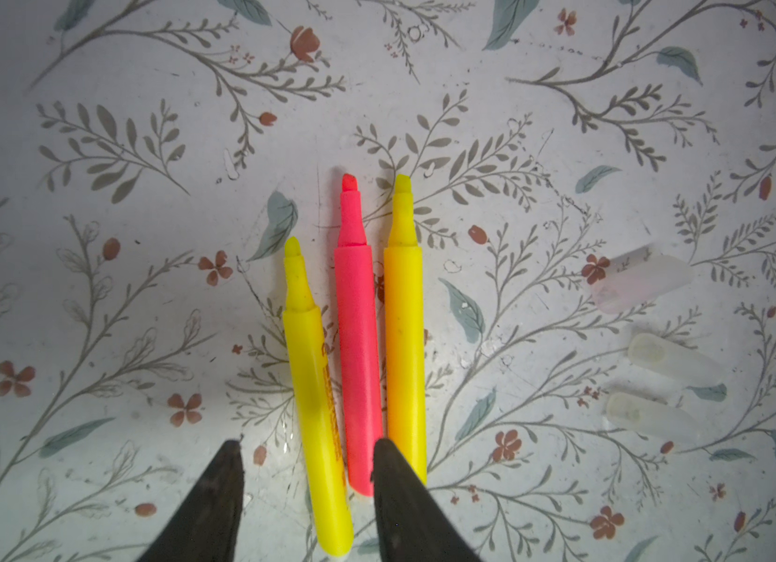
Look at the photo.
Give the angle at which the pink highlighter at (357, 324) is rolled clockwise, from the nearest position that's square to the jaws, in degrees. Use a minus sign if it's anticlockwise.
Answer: -5
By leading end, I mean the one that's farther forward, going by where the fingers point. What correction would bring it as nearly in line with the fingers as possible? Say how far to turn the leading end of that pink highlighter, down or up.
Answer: turn it 68 deg down
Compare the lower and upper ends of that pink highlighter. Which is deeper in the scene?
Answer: the lower end
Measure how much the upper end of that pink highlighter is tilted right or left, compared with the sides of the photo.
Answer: 3 deg left
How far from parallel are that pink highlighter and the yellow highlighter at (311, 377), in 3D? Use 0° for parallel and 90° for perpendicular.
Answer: 5 deg
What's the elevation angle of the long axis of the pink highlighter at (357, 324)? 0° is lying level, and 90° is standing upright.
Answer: 1 deg
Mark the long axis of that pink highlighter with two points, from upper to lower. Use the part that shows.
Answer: (348, 174) and (367, 496)
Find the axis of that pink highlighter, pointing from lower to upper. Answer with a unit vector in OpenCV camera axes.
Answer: x=-0.05, y=-0.99, z=-0.11
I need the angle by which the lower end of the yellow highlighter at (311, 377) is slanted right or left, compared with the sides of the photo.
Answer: 8 deg right
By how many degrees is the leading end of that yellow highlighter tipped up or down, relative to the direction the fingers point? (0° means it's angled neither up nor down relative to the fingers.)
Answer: 68 deg up
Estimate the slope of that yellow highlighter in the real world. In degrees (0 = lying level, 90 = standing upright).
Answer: 1 deg
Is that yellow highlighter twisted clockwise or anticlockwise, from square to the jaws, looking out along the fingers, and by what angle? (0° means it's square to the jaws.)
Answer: 10 deg anticlockwise
